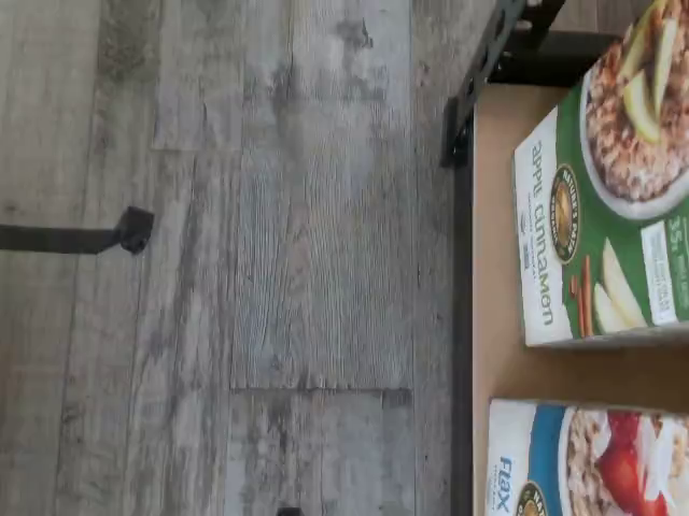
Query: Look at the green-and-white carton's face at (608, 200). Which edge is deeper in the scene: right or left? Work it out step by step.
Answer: Normal (right, down, forward): (-1.00, 0.00, -0.07)
Result: left
